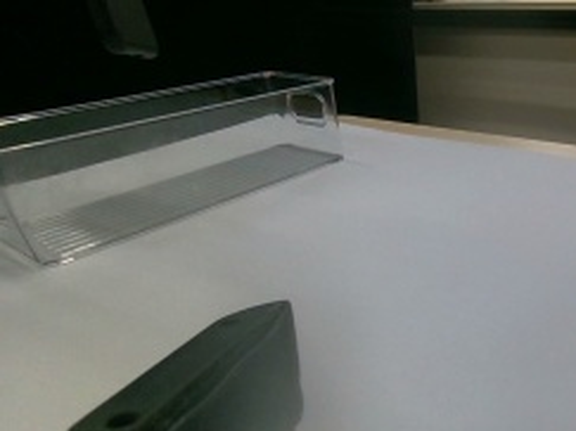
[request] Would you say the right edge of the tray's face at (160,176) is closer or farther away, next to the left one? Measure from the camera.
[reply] Farther away.
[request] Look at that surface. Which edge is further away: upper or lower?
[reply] Lower.
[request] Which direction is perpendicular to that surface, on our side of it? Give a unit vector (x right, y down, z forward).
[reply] x=0.60, y=0.22, z=-0.77
